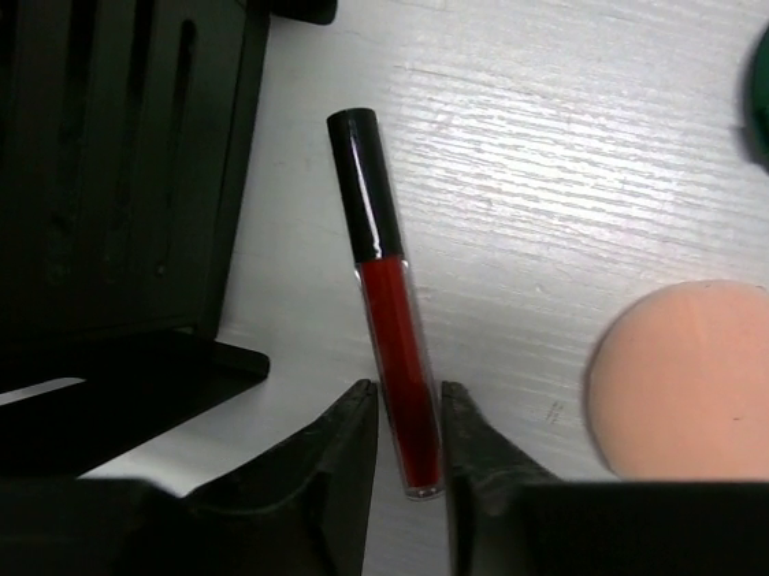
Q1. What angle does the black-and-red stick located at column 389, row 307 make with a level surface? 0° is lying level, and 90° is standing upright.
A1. 1 deg

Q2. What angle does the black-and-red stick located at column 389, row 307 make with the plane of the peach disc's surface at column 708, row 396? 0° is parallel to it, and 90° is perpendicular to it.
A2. 0 deg

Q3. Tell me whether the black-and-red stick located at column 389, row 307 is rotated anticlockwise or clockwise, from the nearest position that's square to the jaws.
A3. Anticlockwise

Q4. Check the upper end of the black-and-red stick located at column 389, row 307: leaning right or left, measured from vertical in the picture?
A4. Left

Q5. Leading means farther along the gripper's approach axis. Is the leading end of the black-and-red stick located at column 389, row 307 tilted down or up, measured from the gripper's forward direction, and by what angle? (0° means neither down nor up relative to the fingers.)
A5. 45 deg up

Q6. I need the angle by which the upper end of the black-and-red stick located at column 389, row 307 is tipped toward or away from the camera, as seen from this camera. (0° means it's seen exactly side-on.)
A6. 2 deg toward

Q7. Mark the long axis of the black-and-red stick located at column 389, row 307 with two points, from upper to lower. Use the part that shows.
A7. column 349, row 108 and column 428, row 498

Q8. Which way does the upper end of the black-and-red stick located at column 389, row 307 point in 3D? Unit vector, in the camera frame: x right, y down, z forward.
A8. [-0.20, -0.98, 0.01]

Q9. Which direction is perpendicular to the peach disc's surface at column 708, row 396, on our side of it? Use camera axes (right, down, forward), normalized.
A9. [-0.17, 0.03, -0.98]

